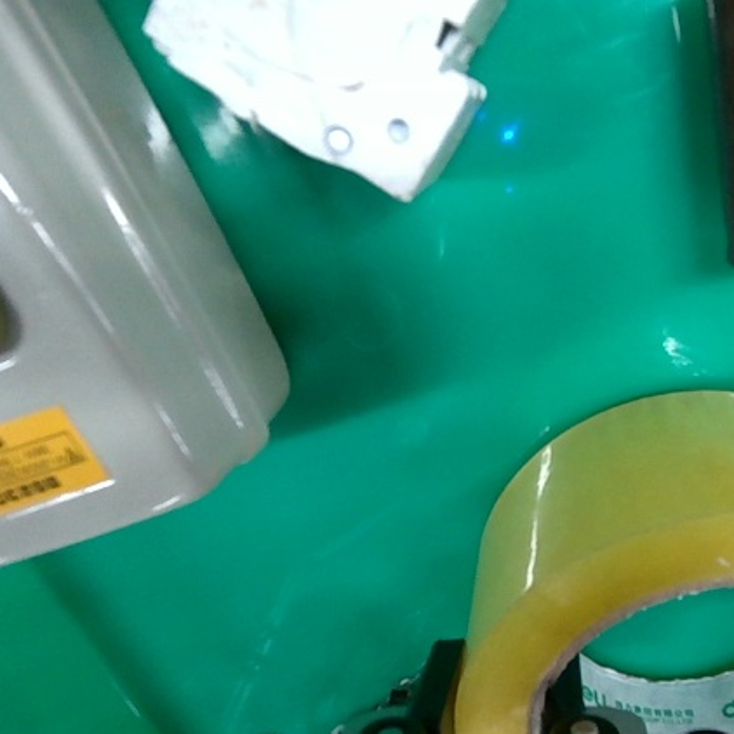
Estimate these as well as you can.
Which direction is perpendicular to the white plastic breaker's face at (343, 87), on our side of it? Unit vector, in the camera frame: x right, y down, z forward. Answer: x=-0.22, y=0.35, z=-0.91
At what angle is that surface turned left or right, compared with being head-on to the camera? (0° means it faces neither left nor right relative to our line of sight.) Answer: left by 14 deg
